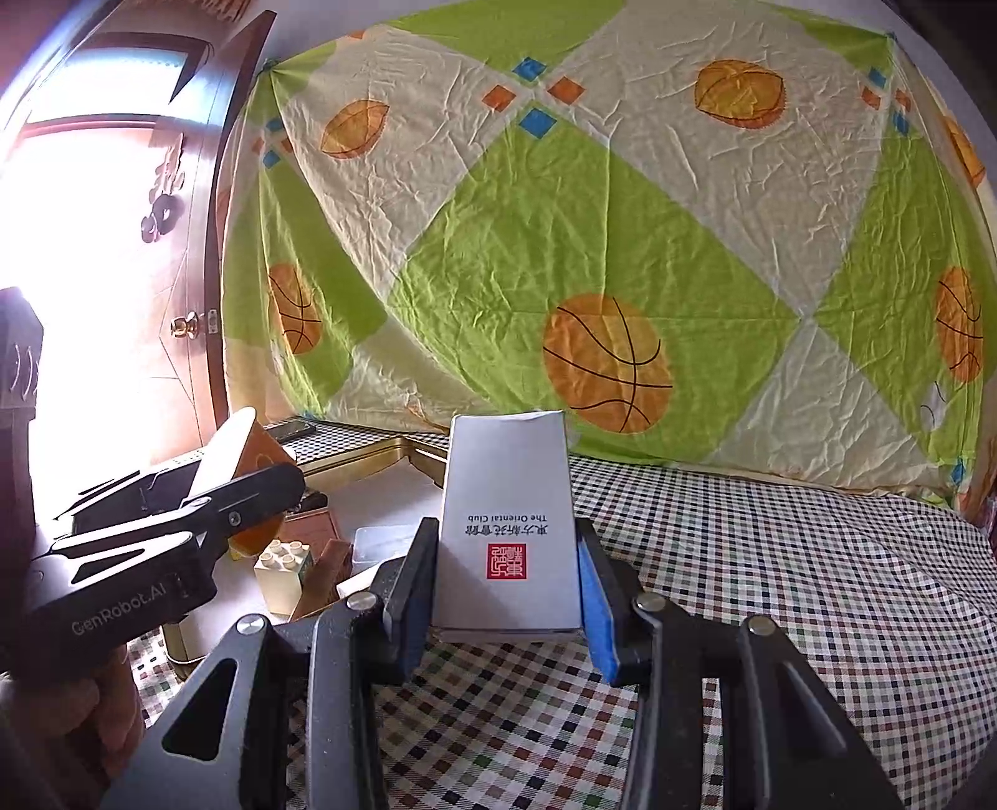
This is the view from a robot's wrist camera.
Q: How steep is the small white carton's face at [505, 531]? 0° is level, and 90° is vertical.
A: 36 degrees
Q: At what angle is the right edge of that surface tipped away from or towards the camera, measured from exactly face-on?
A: 3 degrees towards the camera
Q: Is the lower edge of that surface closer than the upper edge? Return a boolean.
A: true
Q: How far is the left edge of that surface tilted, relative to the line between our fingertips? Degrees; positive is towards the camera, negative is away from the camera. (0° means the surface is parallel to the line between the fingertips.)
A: -4
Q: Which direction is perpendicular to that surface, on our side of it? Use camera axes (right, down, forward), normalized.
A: (-0.07, -0.65, -0.76)
